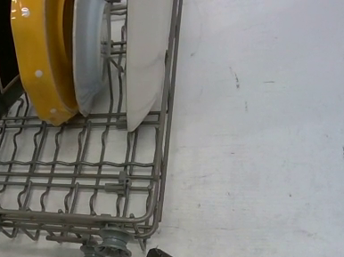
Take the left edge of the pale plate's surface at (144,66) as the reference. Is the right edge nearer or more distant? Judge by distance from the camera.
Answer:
more distant
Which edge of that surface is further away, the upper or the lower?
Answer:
lower
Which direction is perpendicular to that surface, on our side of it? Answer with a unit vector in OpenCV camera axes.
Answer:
(0.63, 0.55, -0.54)
